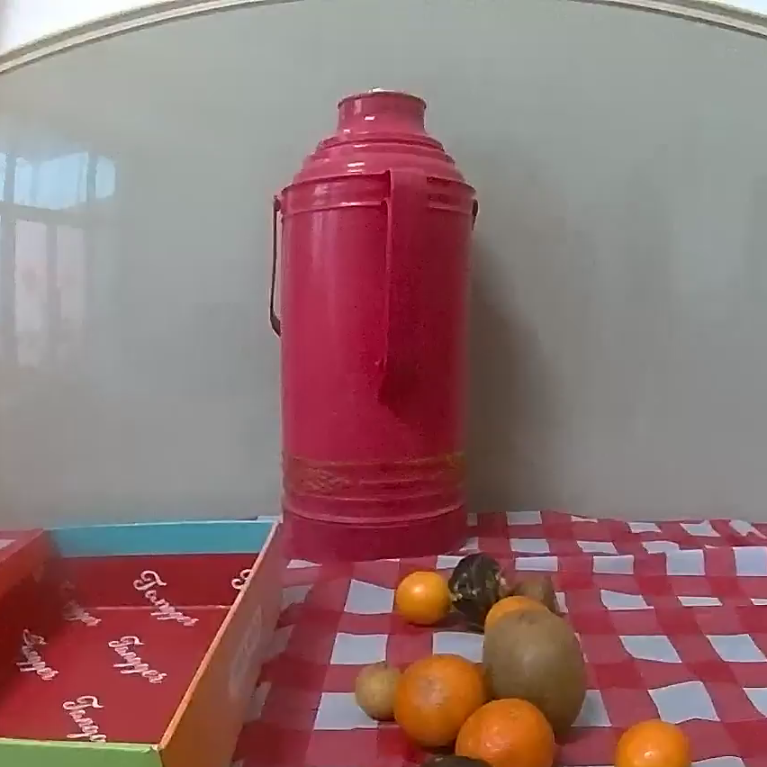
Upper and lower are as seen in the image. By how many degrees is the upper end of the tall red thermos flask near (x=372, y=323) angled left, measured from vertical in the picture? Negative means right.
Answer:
0
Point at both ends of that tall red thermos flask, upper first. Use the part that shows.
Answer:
(x=377, y=90) and (x=377, y=560)
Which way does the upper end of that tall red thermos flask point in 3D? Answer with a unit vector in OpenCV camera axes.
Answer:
(-0.02, -1.00, -0.09)
